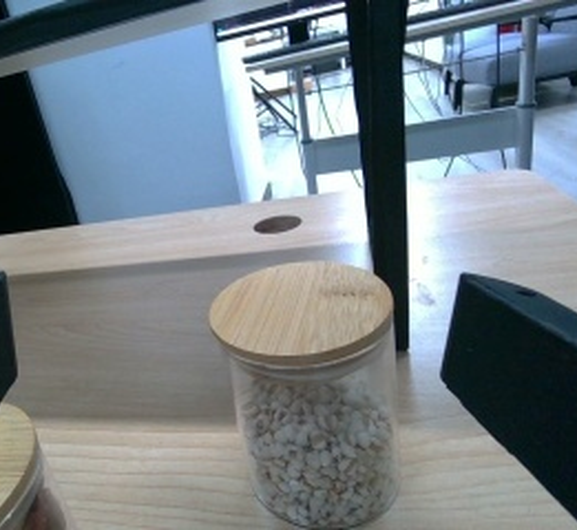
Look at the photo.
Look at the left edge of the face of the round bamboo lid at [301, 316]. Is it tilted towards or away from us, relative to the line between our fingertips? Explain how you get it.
Normal (right, down, forward): (-0.11, -0.89, -0.44)
Line between the fingertips: (0.98, 0.01, 0.22)
Result: Away from us.
